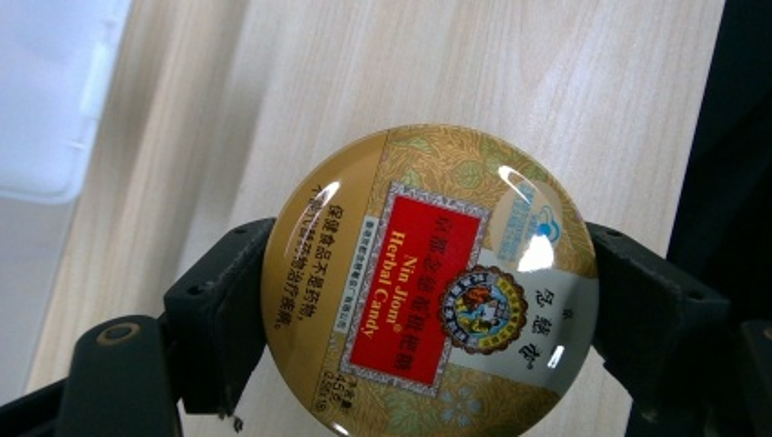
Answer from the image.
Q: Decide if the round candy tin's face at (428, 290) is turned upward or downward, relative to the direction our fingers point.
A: Upward
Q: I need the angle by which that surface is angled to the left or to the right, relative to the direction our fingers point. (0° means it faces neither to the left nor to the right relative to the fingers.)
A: 1° to the left
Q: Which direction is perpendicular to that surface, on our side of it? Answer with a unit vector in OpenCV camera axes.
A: [-0.01, 0.03, -1.00]
